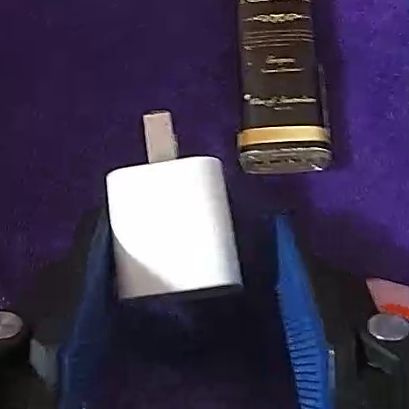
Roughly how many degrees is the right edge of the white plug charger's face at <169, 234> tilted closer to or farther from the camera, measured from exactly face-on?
closer to the camera by 14°
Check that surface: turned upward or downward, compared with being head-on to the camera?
upward
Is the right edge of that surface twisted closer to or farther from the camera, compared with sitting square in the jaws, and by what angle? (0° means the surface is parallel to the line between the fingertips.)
closer to the camera by 11°
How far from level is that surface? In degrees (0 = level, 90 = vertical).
3°
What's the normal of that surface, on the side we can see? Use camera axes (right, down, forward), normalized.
x=-0.18, y=-0.26, z=-0.95
